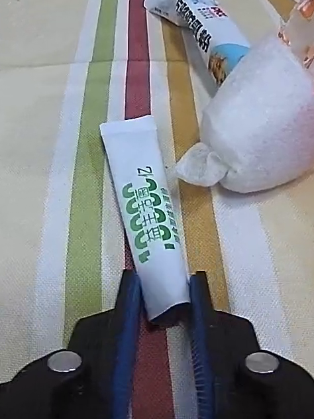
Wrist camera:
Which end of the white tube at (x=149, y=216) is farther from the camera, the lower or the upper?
The upper end
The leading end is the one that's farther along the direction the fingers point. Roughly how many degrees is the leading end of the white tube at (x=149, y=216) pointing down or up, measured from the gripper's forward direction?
34° up
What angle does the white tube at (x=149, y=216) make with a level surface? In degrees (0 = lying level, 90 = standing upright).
0°
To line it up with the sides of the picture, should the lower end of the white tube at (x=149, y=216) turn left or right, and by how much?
Turn it 14° left
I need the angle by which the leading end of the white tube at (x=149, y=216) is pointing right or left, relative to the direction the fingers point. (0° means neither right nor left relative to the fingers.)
15° left
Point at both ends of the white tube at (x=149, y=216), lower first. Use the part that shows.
(x=174, y=314) and (x=126, y=117)
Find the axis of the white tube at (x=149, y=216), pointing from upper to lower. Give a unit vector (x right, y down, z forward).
[0.20, 0.78, -0.59]
